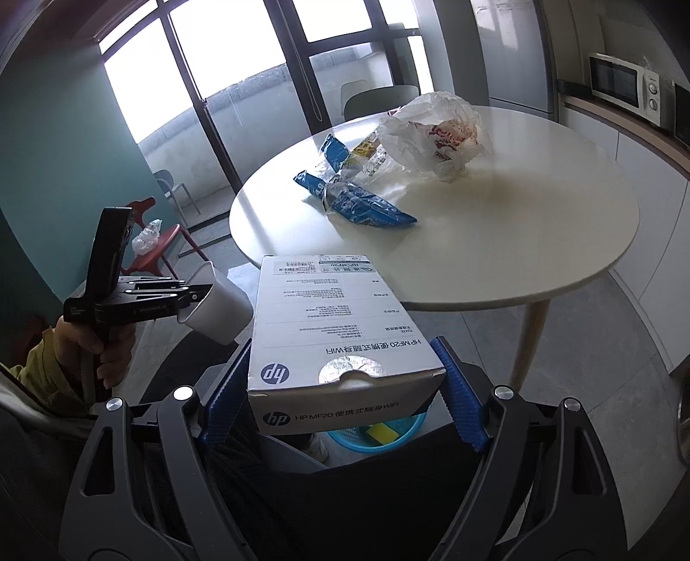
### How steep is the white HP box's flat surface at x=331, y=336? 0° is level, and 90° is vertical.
24°

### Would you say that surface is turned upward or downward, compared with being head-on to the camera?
upward

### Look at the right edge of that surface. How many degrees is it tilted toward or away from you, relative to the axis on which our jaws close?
away from me by 2°

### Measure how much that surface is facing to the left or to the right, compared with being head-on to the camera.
to the right by 2°

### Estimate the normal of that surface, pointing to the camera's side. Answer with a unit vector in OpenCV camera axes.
[0.05, -0.87, -0.49]

